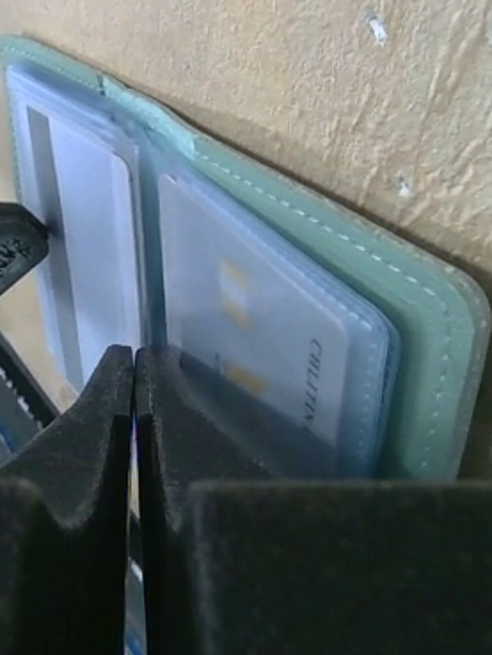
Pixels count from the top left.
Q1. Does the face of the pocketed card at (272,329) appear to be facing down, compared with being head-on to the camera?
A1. Yes.

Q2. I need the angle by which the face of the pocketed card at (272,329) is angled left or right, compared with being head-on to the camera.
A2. Left by 55°.

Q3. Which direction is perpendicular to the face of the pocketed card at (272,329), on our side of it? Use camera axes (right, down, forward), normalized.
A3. x=-0.82, y=0.25, z=-0.52

